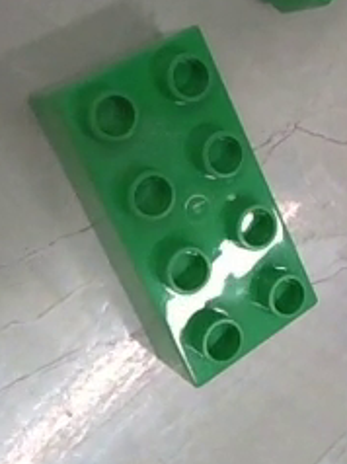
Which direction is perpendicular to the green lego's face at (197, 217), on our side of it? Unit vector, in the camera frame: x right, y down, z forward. (0.40, 0.12, -0.91)
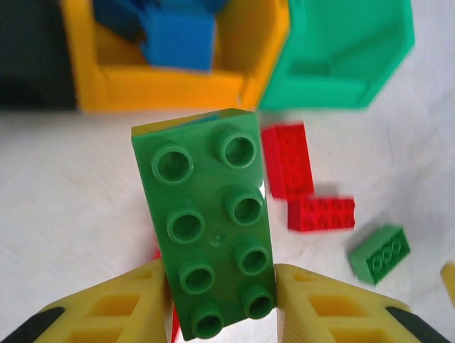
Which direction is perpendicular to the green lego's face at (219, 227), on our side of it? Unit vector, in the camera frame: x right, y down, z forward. (0.28, 0.24, -0.93)
